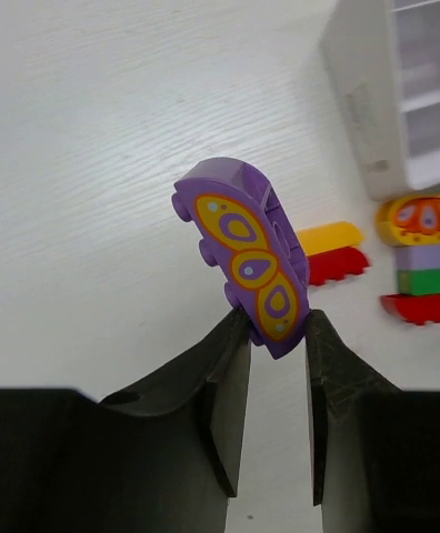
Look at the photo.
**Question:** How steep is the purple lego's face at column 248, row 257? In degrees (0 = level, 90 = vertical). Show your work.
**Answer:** Normal (right, down, forward): x=-0.18, y=0.41, z=-0.89
Up: x=0.03, y=0.01, z=-1.00
Result: 27 degrees

